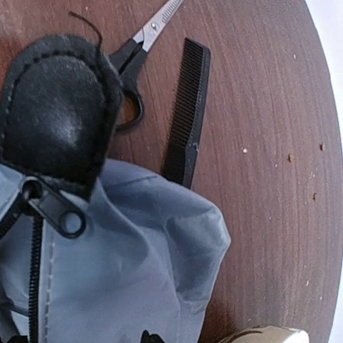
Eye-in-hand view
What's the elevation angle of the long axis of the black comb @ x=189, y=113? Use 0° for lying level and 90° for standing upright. 1°
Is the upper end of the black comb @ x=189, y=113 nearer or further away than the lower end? Further away
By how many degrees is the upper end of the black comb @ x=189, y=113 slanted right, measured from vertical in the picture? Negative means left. 9
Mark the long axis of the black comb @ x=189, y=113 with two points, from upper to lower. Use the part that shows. x=198, y=40 and x=176, y=185
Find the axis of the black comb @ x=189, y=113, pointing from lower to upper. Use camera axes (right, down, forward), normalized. (0.21, -0.96, 0.21)
